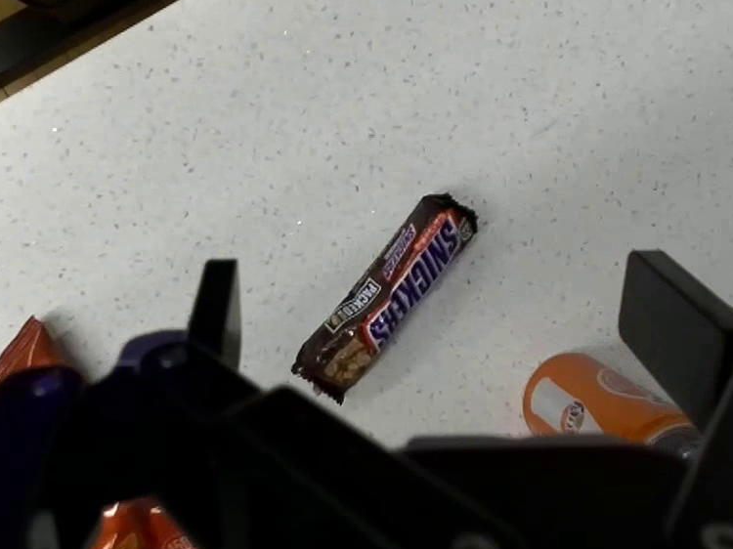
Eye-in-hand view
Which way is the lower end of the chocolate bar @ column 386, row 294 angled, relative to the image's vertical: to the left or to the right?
Left
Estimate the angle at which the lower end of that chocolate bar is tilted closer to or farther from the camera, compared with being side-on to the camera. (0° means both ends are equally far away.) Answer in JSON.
{"direction": "none", "degrees": 0}
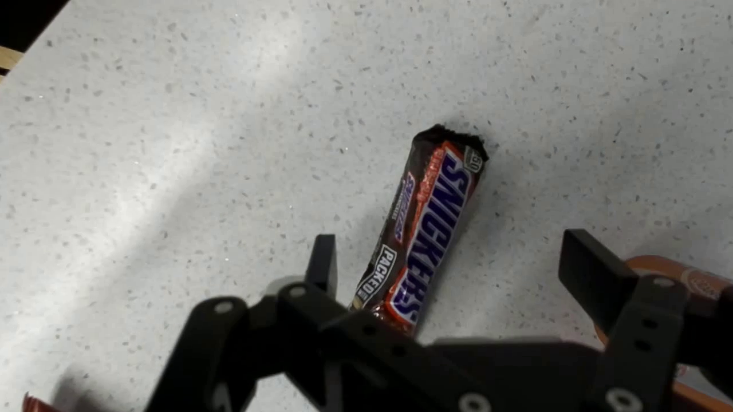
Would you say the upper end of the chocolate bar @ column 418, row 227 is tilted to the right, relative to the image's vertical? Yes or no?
Yes
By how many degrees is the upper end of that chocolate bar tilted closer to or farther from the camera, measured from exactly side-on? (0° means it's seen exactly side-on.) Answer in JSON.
{"direction": "farther", "degrees": 1}
